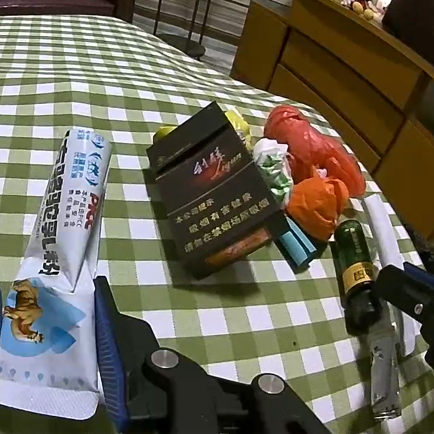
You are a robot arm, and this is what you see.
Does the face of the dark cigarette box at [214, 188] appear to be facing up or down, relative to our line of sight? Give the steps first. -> Normal (right, down, forward): [-0.41, -0.44, -0.80]
Result: Up.
